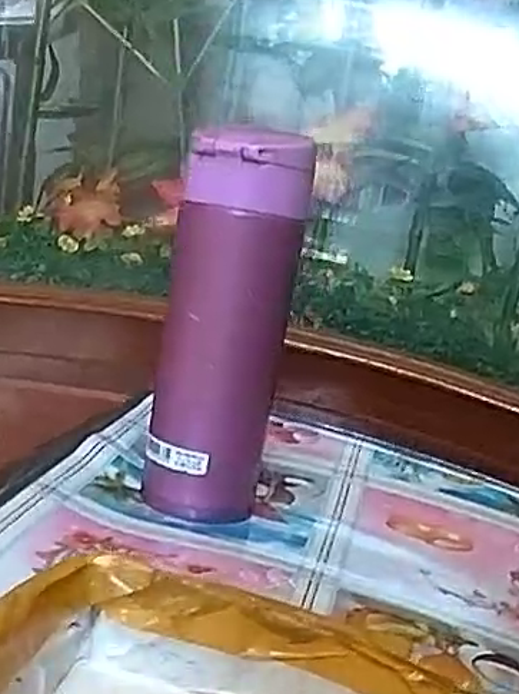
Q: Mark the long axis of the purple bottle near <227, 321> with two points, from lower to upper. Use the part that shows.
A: <191, 520> and <260, 126>
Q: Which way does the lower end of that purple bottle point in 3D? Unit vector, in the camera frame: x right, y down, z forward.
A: x=-0.20, y=0.97, z=0.14
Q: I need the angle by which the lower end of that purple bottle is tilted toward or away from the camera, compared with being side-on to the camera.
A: Away from the camera by 7°.
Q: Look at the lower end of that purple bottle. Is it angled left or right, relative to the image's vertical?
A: Left.
